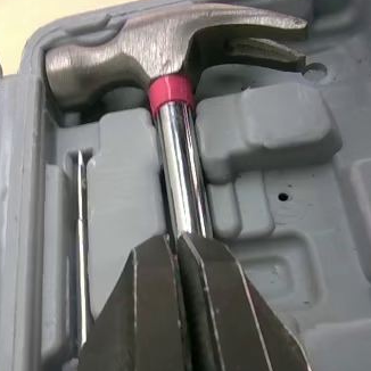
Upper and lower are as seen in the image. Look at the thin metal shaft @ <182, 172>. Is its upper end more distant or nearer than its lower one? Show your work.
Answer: Ends: upper <169, 102>; lower <195, 240>
Axis, lower to upper (right, down, forward): [-0.18, -0.88, 0.43]
Result: more distant
